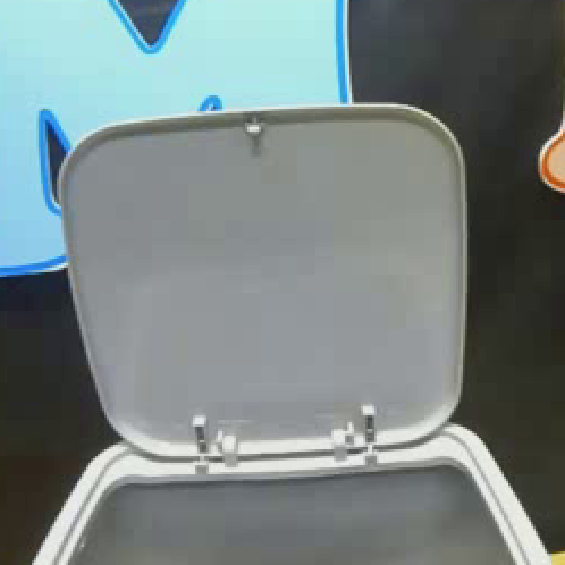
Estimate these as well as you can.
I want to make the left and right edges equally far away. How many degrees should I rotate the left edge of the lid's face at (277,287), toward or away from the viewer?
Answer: turn it 2 deg toward the viewer
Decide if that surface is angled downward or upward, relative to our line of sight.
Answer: downward
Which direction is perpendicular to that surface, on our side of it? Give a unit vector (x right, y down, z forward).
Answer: x=-0.03, y=0.34, z=-0.94
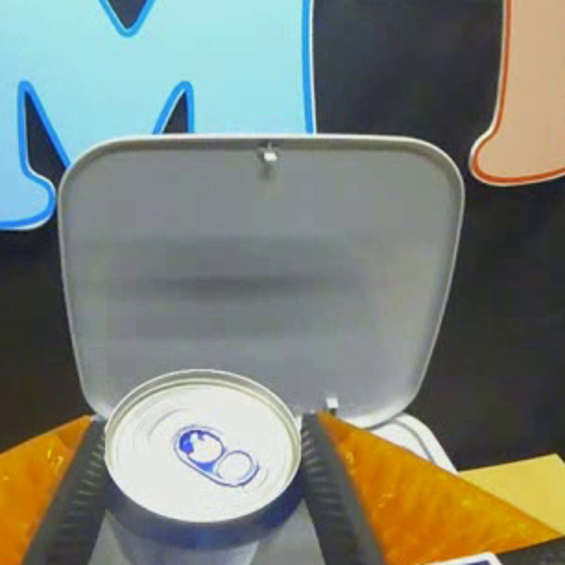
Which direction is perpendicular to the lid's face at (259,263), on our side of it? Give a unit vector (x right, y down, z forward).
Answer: x=0.08, y=0.50, z=-0.86
